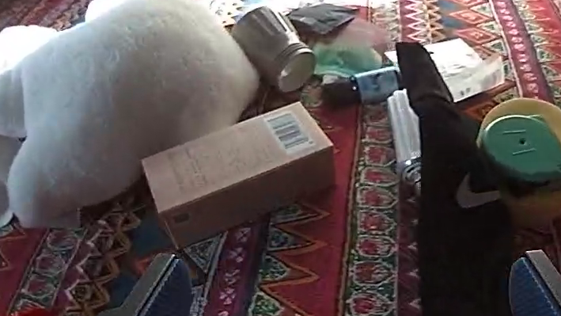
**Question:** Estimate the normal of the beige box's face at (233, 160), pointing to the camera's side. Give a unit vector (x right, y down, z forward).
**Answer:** (-0.11, -0.70, -0.71)

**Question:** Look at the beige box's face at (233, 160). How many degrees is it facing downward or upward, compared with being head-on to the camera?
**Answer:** upward by 45°

